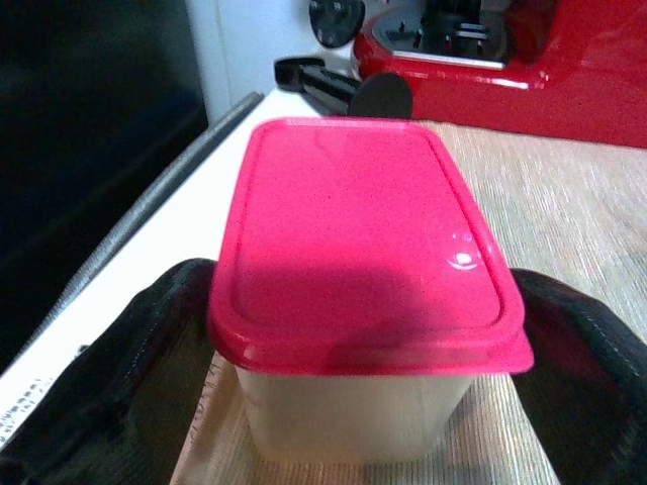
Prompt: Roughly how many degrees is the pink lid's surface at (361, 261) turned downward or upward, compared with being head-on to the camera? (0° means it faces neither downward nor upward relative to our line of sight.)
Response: 45° up

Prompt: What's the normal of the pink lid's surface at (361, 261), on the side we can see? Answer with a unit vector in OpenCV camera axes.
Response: x=0.02, y=-0.74, z=-0.67

